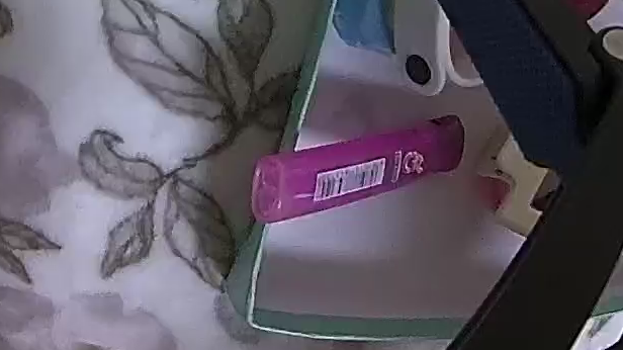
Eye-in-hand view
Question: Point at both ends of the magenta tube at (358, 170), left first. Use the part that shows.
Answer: (249, 194) and (465, 136)

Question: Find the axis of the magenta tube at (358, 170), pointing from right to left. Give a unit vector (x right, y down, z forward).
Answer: (-0.75, 0.16, -0.64)

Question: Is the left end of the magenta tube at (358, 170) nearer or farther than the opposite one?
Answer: Nearer

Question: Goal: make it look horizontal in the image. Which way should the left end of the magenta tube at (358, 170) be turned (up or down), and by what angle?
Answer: Turn it 15° up

